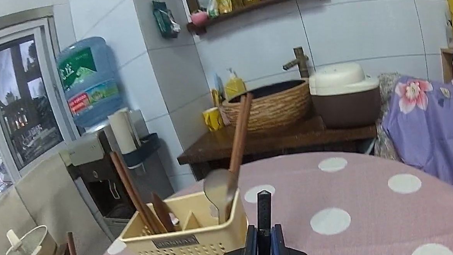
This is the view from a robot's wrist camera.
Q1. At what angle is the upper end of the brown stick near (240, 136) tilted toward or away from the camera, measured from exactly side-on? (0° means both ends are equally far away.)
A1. 4 degrees away

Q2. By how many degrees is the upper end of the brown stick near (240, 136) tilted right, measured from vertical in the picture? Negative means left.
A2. 10

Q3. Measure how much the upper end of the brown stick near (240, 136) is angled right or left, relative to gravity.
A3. 29 degrees right

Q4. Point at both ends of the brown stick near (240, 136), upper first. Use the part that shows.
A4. (247, 92) and (233, 180)

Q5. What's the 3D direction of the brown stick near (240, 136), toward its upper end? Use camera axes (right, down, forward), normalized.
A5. [0.17, -0.98, 0.10]

